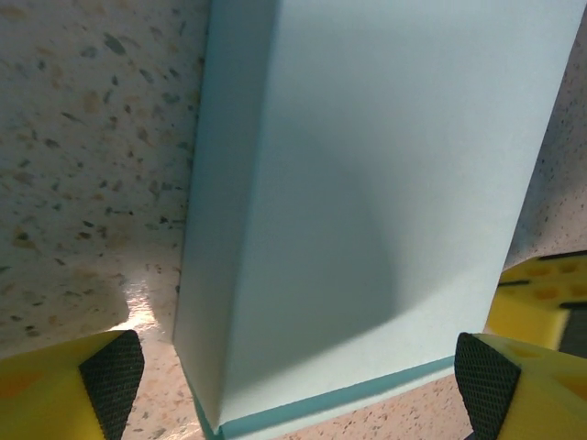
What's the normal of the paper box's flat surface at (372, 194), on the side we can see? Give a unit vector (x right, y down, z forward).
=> (0.47, 0.27, -0.84)
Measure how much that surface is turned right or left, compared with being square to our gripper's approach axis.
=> Right by 29 degrees
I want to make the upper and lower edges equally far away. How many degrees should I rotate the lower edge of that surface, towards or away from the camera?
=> Turn it towards the camera by 16 degrees
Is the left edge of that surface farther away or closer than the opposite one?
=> Closer
